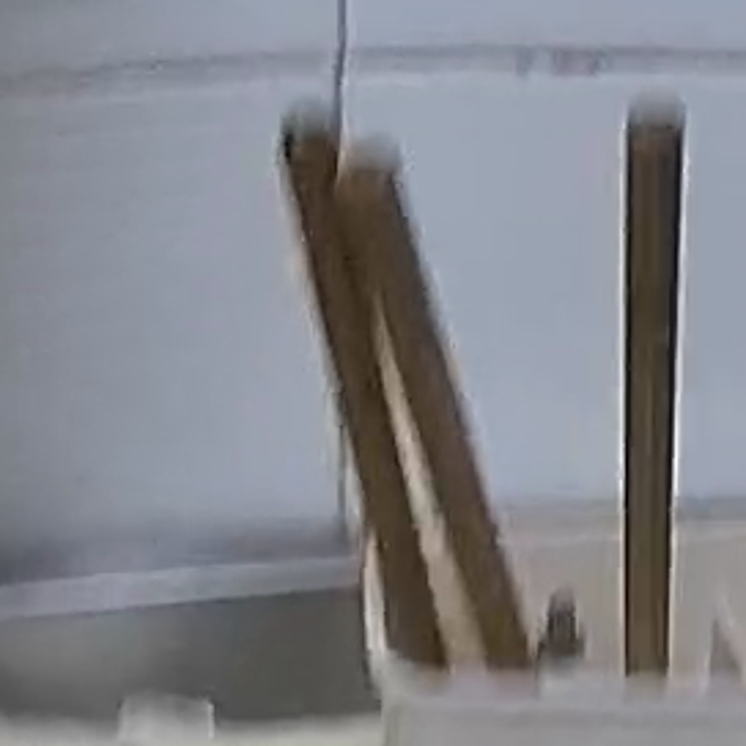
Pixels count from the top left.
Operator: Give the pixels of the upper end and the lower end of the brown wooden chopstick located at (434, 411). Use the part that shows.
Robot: (355, 148) and (515, 675)
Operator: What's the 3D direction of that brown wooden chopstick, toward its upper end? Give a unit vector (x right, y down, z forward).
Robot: [-0.26, -0.76, -0.59]
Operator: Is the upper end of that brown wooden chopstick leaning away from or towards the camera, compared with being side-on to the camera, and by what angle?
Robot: towards the camera by 39 degrees
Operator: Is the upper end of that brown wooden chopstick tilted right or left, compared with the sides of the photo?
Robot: left
